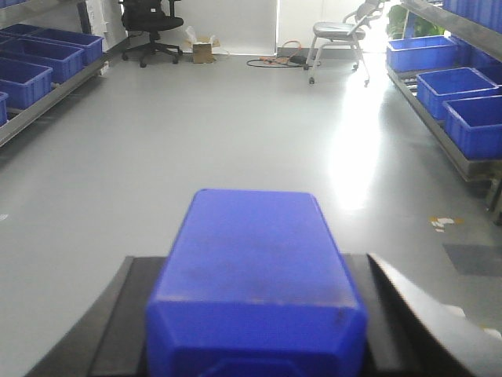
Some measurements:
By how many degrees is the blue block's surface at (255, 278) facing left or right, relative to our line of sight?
right by 2°
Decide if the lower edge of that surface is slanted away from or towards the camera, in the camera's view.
towards the camera
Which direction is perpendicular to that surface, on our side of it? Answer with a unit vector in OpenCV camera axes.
[0.01, -0.91, -0.42]
